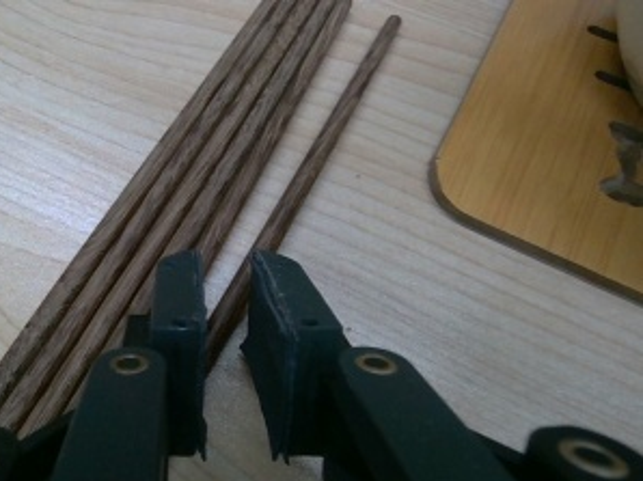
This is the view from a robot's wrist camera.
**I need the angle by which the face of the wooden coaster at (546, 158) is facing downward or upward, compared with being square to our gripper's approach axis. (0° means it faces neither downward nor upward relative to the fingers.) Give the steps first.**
Normal (right, down, forward): [0.19, -0.38, -0.91]
Fingers: [-0.27, -0.27, 0.92]
Result: upward by 38°

